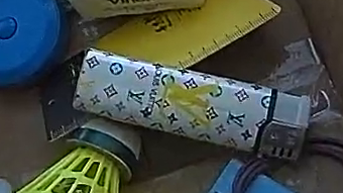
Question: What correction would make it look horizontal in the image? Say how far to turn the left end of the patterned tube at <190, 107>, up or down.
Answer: turn it down by 13°

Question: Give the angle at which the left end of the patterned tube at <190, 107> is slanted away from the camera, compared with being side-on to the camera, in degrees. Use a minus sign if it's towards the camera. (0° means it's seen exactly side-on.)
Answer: 2

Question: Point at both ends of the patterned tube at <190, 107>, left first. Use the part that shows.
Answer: <74, 78> and <307, 134>

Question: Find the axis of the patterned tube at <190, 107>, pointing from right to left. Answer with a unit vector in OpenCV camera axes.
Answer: (-0.97, -0.24, 0.07)

